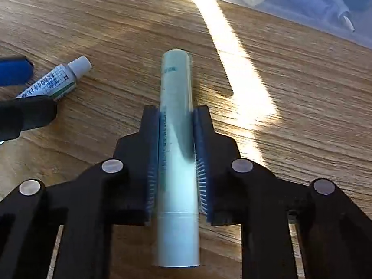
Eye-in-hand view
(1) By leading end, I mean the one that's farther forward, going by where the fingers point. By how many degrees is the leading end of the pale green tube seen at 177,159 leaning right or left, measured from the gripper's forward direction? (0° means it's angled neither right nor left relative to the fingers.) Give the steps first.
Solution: Ends: upper 174,49; lower 179,267
Axis, lower to upper (right, down, forward): [-0.04, -0.89, 0.45]
Fingers: [-0.05, -0.56, 0.83]
Result: Left by 1°
